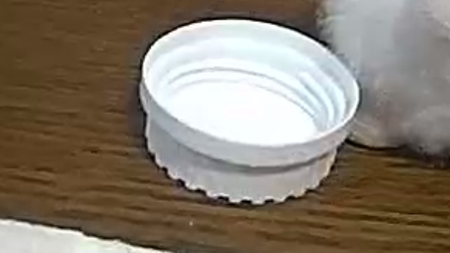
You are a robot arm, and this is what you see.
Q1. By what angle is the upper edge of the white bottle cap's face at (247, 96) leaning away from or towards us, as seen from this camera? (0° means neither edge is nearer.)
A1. 52 degrees away from us

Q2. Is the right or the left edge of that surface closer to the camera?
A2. the left edge

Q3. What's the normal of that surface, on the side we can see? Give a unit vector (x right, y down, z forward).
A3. [0.11, -0.76, -0.64]

